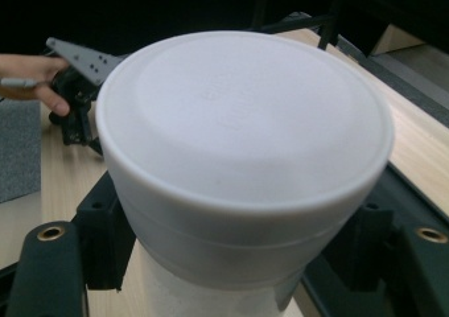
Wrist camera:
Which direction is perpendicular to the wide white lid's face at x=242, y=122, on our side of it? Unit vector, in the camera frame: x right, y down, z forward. (0.09, -0.62, -0.78)
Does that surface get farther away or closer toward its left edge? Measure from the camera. Closer
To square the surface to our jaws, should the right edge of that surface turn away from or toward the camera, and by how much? 0 deg
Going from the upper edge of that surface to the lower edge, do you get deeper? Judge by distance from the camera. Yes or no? No
